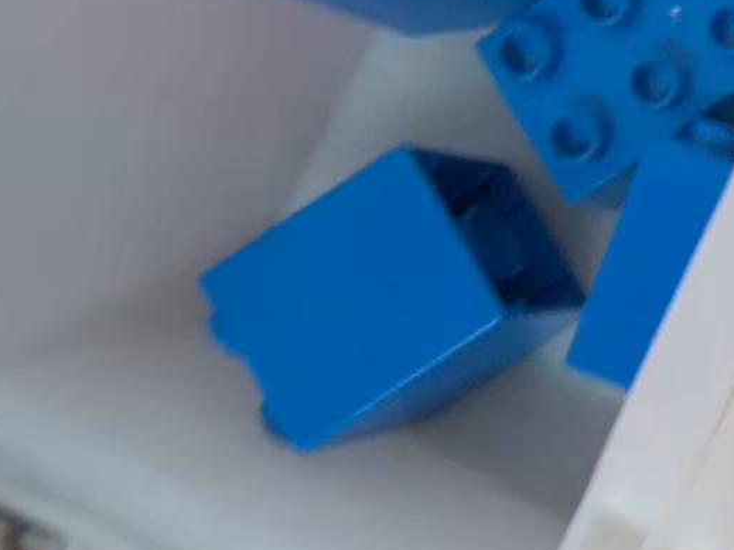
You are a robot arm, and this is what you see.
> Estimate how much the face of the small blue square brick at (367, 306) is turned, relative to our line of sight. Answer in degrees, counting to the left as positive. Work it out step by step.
Normal (right, down, forward): [-0.58, 0.01, -0.82]
Result: 35
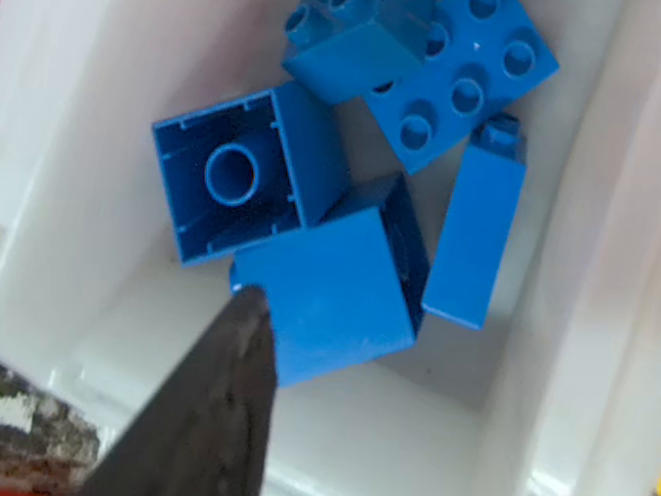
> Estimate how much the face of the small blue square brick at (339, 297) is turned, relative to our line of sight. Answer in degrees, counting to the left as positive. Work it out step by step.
Normal (right, down, forward): [-0.29, 0.31, -0.91]
Result: 17
